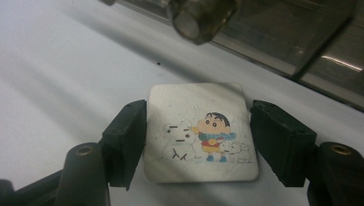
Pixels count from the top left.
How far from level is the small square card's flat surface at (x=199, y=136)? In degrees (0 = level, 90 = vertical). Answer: 2°
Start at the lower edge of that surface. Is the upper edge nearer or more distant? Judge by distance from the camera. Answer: More distant
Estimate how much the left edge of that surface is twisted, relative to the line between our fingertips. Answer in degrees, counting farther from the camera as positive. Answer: 2
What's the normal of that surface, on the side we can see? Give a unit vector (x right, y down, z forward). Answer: (-0.03, -0.47, -0.88)
